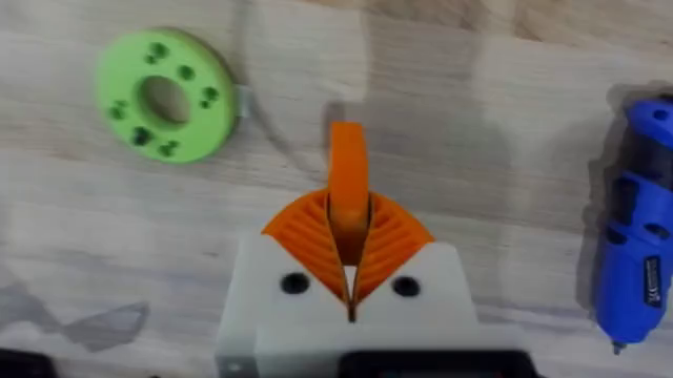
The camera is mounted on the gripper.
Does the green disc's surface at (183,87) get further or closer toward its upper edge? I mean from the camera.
Closer
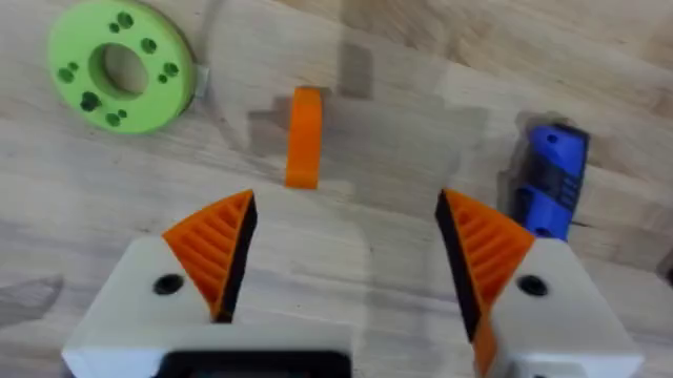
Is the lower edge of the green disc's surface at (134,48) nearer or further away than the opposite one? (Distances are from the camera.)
Further away
